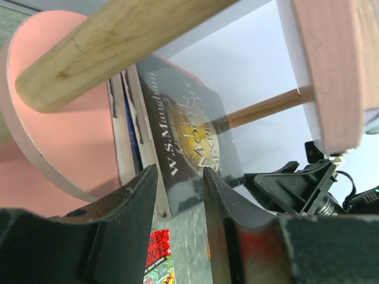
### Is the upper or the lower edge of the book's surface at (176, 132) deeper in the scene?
the upper edge

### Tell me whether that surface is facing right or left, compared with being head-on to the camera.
right

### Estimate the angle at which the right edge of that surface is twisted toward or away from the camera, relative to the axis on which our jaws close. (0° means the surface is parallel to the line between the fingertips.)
away from the camera by 56 deg

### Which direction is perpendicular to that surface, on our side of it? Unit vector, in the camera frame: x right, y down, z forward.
(0.83, -0.32, -0.46)

